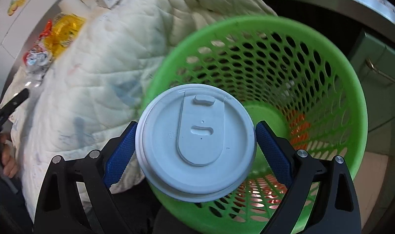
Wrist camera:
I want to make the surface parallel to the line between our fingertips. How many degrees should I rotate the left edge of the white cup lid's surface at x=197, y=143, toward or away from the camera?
turn it 7° away from the camera
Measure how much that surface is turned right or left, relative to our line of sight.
7° right
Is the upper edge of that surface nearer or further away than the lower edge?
further away
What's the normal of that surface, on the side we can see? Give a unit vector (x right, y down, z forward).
x=0.12, y=-0.38, z=-0.92
